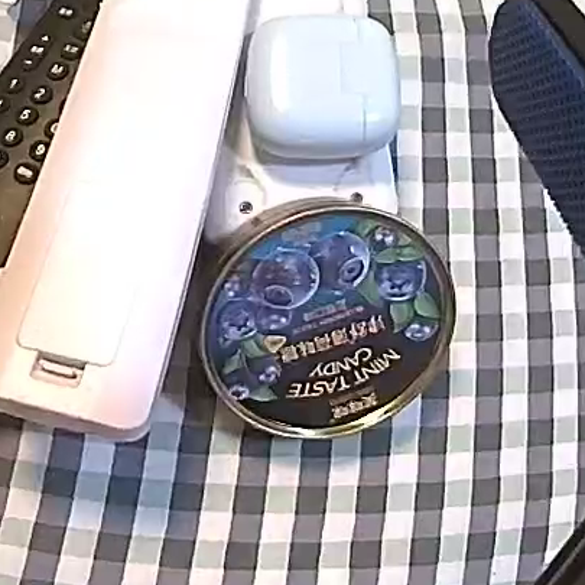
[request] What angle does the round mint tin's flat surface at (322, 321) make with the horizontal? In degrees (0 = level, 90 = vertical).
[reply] 23 deg.
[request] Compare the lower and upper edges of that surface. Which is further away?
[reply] Lower.
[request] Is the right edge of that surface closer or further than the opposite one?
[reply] Further.
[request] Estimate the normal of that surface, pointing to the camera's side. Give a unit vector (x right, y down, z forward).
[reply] (0.17, 0.23, -0.96)
